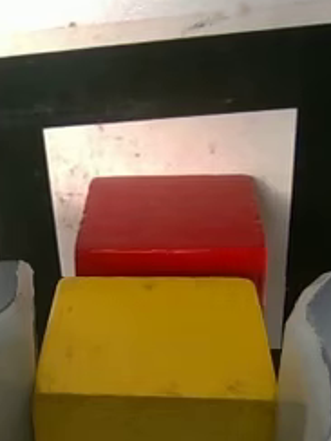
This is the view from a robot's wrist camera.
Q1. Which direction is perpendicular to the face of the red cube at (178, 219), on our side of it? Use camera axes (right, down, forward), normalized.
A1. [0.00, -0.90, -0.44]

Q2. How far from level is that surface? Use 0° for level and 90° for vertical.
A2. 90°

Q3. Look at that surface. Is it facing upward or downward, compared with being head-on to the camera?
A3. up

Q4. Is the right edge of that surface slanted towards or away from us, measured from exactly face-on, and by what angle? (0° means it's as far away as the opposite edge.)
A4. 1° away

